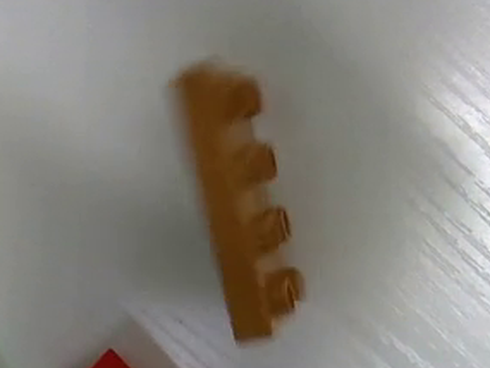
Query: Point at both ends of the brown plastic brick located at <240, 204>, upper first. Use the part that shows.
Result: <205, 61> and <272, 335>
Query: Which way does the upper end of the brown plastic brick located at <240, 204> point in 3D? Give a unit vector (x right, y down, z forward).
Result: [-0.26, -0.96, -0.06]
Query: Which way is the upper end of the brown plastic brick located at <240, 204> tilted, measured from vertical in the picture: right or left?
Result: left
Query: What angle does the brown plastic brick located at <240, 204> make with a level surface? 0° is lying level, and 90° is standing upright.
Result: 1 degree
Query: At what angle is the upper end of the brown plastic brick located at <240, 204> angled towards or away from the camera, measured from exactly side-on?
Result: 5 degrees towards
